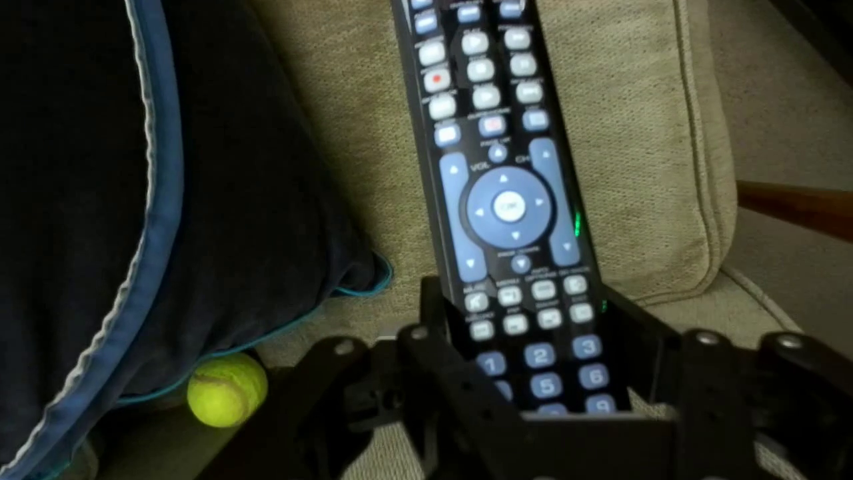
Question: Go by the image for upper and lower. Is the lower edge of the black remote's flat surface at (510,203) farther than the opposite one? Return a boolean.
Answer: False

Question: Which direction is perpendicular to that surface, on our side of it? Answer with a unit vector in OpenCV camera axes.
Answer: [-0.02, -0.11, -0.99]

